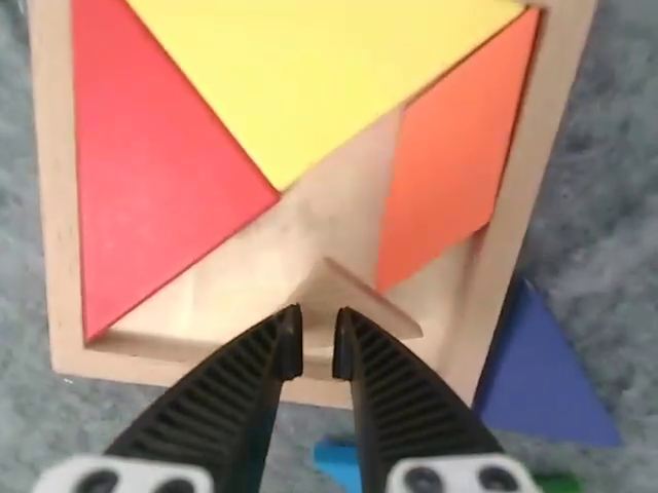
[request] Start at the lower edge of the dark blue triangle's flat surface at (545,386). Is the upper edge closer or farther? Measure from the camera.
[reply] closer
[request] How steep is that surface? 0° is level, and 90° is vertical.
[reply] 4 deg
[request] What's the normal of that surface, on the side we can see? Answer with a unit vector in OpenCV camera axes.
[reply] x=-0.03, y=0.37, z=-0.93
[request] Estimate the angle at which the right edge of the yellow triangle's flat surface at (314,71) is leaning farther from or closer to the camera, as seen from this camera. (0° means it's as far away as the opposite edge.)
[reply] 0 deg
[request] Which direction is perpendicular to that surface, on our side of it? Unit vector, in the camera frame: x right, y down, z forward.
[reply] x=0.02, y=0.39, z=-0.92
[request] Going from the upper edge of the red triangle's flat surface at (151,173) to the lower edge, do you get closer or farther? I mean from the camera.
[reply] farther
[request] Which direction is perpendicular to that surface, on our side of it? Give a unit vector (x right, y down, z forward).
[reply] x=-0.03, y=0.36, z=-0.93
